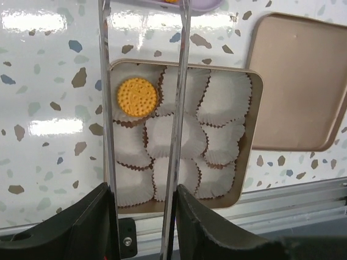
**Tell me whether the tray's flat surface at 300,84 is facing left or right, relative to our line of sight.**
Right.

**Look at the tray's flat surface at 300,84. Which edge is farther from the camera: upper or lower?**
Lower.

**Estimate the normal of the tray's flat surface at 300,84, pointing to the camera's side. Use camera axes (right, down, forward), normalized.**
(0.28, 0.26, -0.93)

